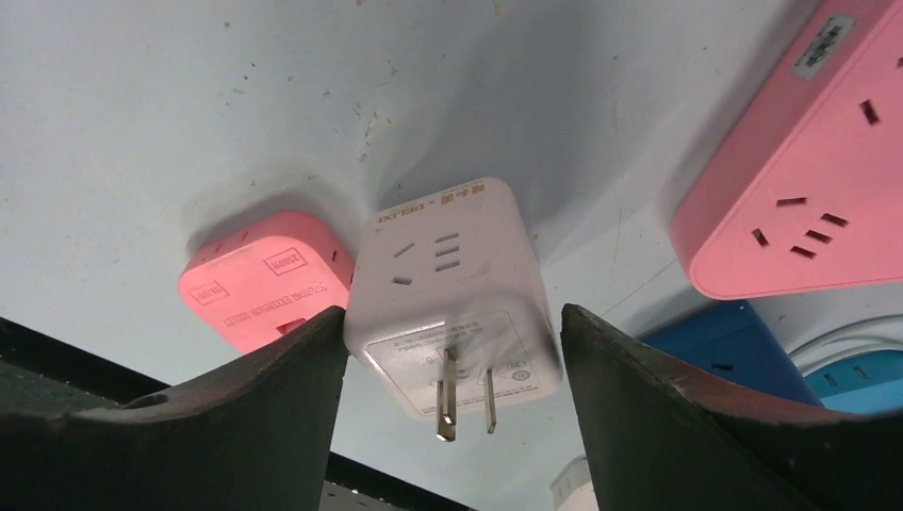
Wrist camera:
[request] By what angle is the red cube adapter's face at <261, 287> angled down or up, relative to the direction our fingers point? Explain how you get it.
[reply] Normal (right, down, forward): [-0.01, 0.61, -0.79]
Fingers: [0.01, -0.77, 0.64]
Result: 13° up
